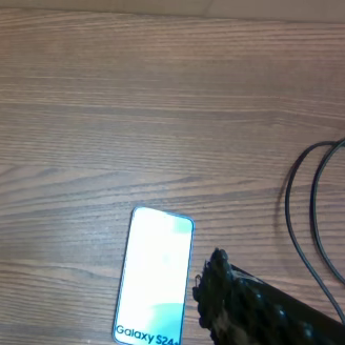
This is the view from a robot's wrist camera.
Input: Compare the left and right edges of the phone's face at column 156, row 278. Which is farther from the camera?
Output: right
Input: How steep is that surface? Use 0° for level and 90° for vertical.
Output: 2°
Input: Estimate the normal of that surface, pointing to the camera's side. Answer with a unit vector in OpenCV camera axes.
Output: [0.28, -0.27, -0.92]
